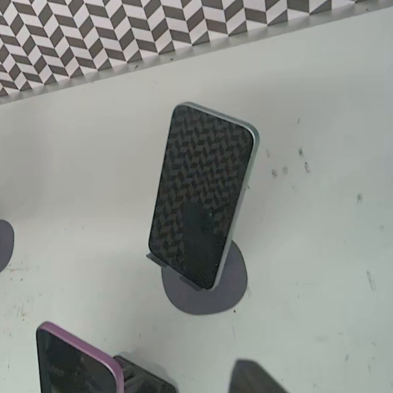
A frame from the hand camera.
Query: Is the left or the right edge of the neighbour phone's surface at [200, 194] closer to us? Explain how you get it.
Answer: Normal (right, down, forward): x=-0.50, y=0.34, z=-0.80
Result: right
